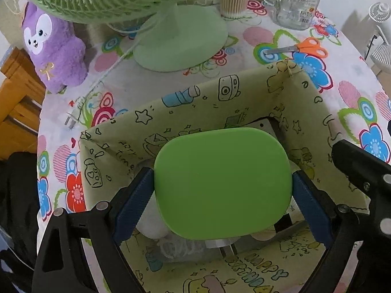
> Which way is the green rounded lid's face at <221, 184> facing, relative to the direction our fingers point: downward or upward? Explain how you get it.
Normal (right, down, forward): (-0.14, -0.11, -0.98)
Fingers: (0.13, -0.40, 0.91)
Result: Up
